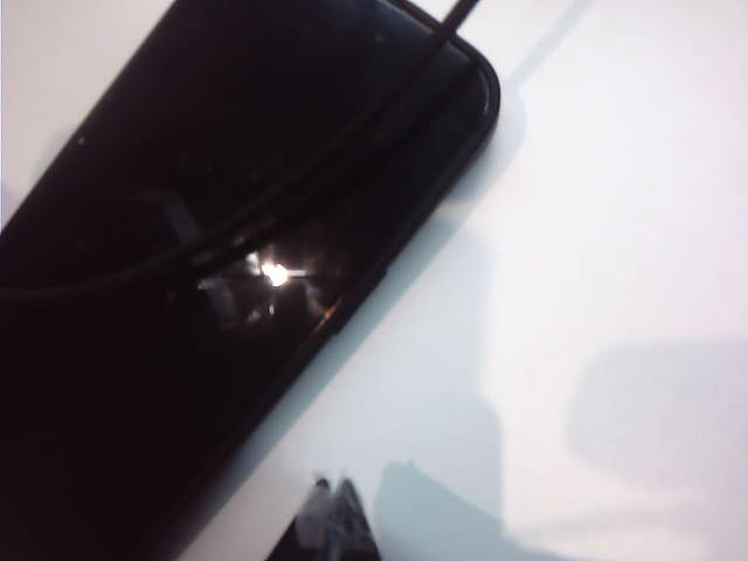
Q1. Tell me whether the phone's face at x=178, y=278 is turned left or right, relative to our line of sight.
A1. left

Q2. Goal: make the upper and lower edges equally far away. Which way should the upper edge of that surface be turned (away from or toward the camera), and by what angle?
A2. turn it toward the camera by 8°

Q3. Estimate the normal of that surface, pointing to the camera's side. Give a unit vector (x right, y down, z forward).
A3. [-0.20, -0.12, -0.97]

